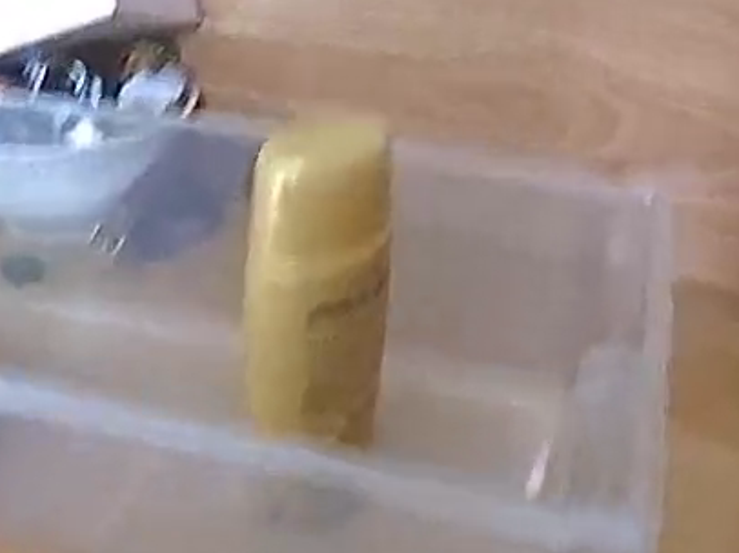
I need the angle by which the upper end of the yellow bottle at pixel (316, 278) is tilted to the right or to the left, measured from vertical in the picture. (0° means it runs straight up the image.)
Right by 4°
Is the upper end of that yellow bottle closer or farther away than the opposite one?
Closer
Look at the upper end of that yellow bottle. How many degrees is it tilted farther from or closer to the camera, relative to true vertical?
Farther by 3°
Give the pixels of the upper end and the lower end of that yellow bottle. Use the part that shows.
(325, 116) and (305, 441)
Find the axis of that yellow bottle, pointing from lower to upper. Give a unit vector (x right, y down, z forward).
[0.08, -0.90, -0.42]
